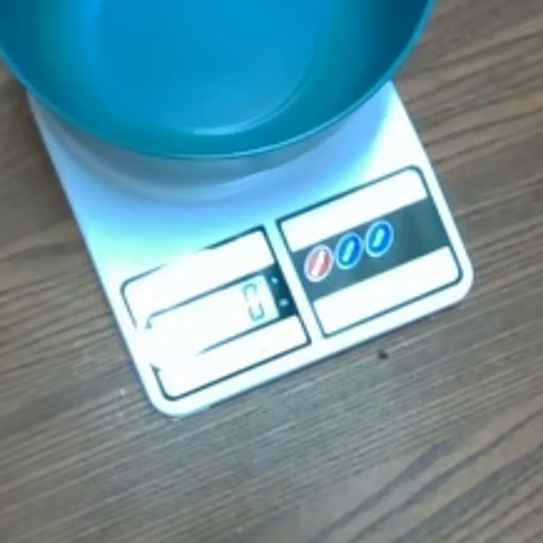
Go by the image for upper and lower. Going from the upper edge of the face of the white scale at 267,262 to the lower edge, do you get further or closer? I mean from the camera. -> closer
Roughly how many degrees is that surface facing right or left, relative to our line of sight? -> right by 5 degrees
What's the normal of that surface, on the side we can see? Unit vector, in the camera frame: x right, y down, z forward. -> x=0.09, y=-0.15, z=-0.98
